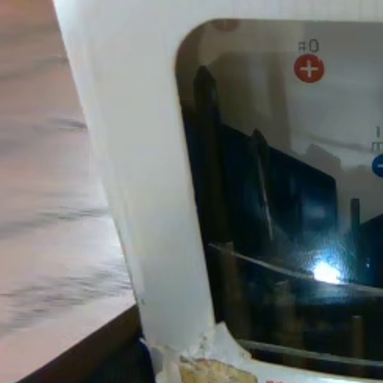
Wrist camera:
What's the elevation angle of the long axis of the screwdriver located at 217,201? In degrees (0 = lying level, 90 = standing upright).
15°
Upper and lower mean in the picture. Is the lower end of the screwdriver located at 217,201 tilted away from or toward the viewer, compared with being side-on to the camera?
Away
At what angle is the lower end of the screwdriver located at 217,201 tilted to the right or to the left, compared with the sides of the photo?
Right by 8°
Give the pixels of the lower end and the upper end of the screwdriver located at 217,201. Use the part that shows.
236,340 and 200,66
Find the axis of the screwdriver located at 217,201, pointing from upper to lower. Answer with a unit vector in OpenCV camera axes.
[0.14, 0.96, 0.23]
